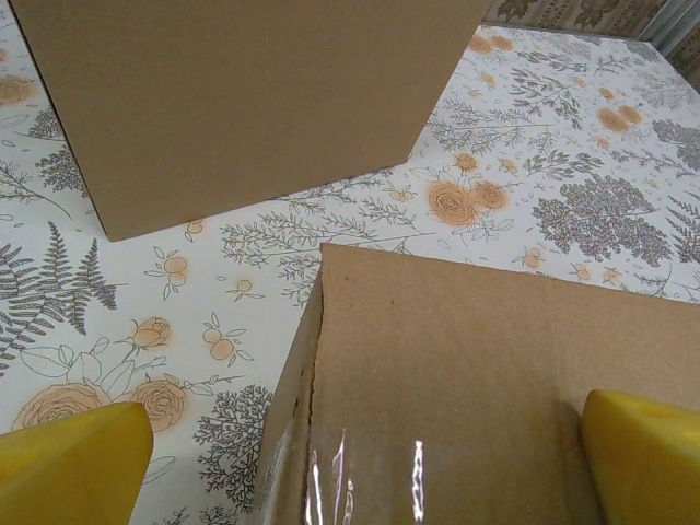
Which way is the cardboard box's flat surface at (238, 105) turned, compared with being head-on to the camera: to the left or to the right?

right

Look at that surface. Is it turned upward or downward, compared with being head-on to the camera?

down

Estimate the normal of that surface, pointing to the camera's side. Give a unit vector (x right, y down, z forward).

x=0.48, y=0.82, z=-0.32

